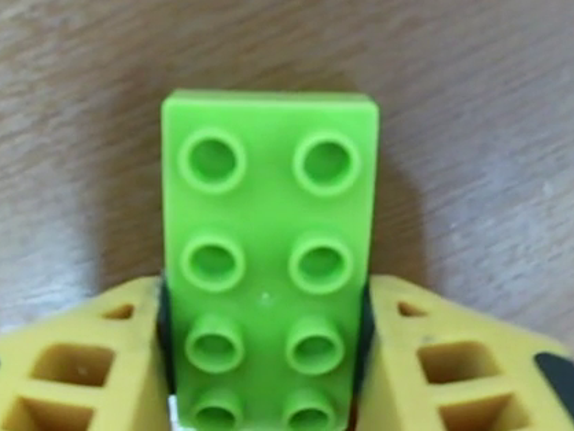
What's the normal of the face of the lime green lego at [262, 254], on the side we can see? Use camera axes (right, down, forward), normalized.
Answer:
x=0.04, y=0.33, z=-0.94
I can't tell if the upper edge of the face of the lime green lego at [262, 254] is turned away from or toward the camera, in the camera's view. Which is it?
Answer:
Toward.
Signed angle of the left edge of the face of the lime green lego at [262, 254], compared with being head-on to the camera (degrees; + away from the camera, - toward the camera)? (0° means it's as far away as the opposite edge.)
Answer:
0
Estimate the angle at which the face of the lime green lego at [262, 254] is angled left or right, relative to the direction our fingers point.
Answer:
Right by 2 degrees.
